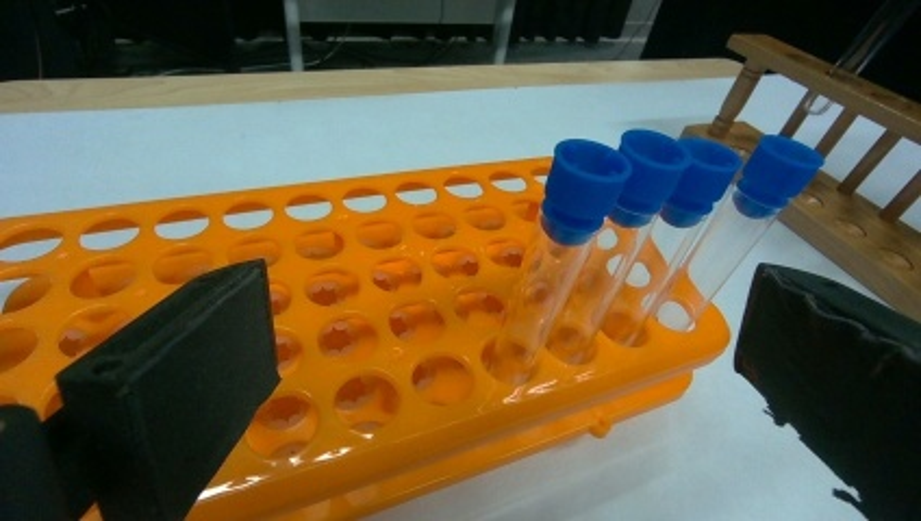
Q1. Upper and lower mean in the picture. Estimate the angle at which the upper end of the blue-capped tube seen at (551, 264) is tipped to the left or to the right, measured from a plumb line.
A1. To the right by 2 degrees.

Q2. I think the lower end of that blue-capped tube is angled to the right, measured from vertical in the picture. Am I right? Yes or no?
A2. No.

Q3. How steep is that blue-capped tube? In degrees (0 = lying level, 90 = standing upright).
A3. 86 degrees.

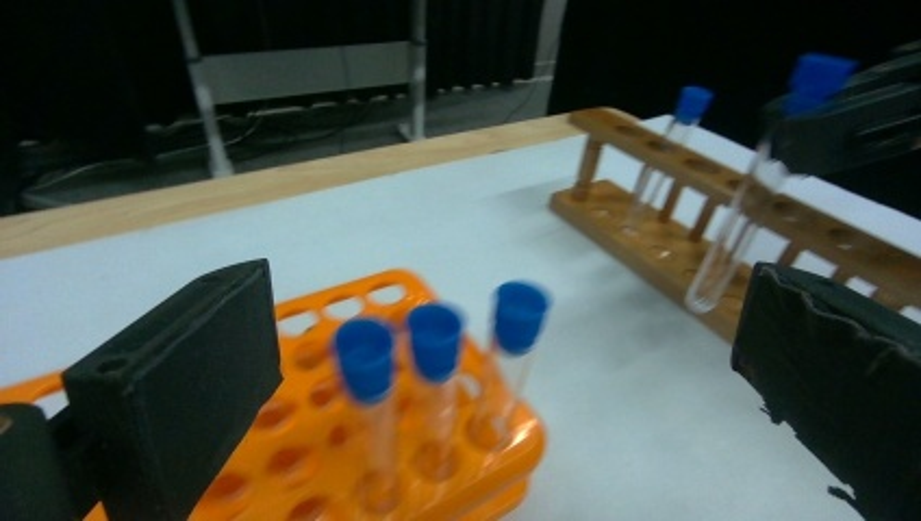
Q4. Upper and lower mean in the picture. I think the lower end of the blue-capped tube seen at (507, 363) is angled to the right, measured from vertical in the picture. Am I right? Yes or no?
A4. No.

